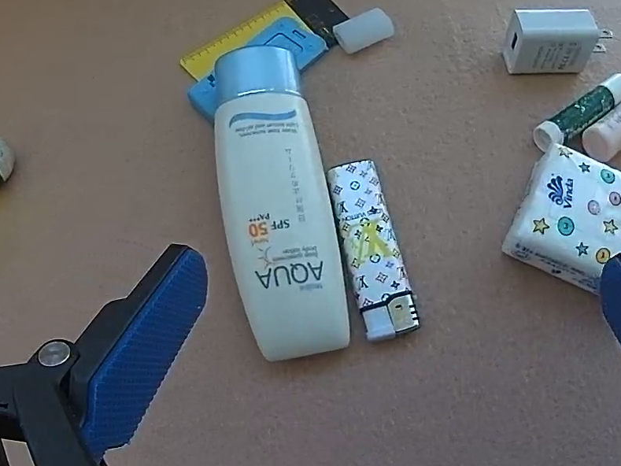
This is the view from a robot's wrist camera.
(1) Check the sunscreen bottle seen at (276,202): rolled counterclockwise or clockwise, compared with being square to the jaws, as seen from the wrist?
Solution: counterclockwise
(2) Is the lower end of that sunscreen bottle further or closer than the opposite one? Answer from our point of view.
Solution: closer
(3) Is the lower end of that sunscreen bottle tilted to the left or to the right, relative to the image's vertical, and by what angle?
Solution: to the right by 8°
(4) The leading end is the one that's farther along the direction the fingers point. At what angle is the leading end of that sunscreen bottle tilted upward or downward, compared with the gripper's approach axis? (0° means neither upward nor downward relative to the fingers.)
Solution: upward by 48°
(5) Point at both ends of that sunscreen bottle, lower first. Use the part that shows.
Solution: (304,357) and (258,45)
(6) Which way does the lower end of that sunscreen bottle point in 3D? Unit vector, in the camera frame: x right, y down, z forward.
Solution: x=0.16, y=0.96, z=-0.23
